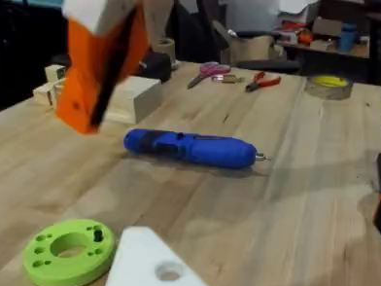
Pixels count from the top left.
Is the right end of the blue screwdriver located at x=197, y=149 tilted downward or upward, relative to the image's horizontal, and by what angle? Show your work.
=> Ends: right x=268, y=159; left x=123, y=139
Result: down by 8°
